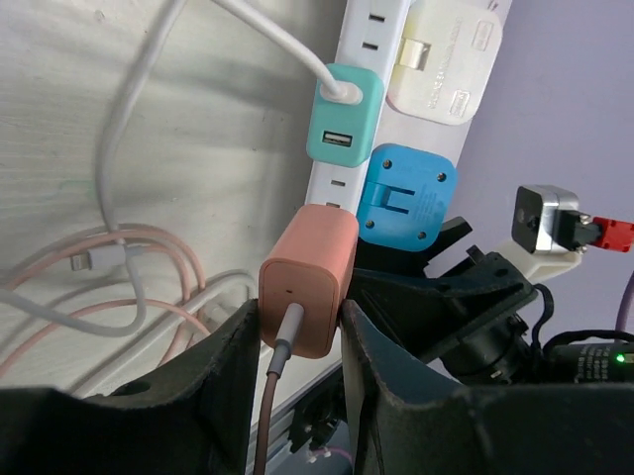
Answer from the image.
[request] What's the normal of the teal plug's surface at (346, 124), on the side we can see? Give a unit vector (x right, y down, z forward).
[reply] [-0.07, 0.35, -0.93]
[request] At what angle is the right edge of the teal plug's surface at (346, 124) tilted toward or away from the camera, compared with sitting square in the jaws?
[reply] 4° toward
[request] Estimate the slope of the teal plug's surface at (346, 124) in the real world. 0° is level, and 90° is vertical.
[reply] 59°
